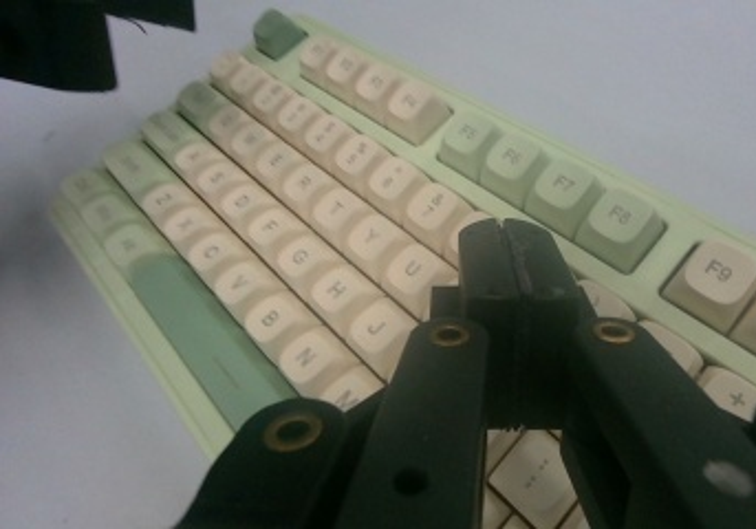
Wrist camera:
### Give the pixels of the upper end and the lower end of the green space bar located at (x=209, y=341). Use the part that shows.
(x=147, y=260) and (x=268, y=416)

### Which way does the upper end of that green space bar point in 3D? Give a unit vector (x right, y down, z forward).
(-0.62, -0.53, 0.58)

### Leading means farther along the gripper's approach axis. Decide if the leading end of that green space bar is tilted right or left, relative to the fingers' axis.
left

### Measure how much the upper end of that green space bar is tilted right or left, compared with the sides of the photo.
left by 38°

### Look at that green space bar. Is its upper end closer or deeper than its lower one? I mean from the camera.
deeper

